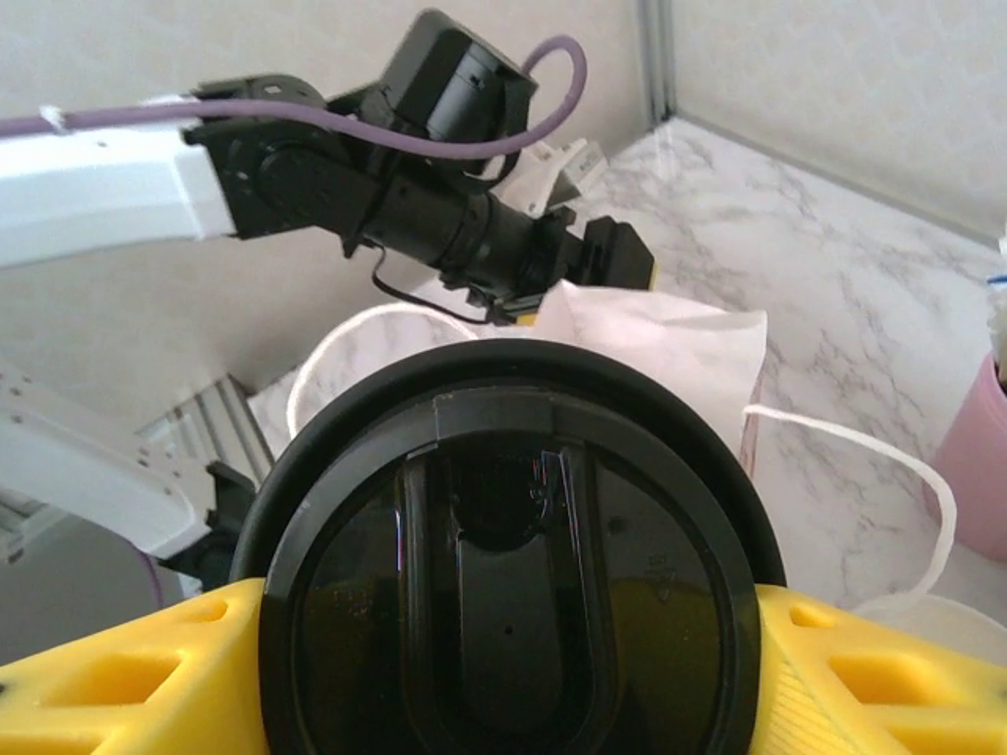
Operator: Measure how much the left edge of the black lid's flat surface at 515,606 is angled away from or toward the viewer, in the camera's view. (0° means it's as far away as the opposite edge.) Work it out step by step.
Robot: Normal (right, down, forward): (0.04, -0.25, -0.97)
Result: toward by 3 degrees
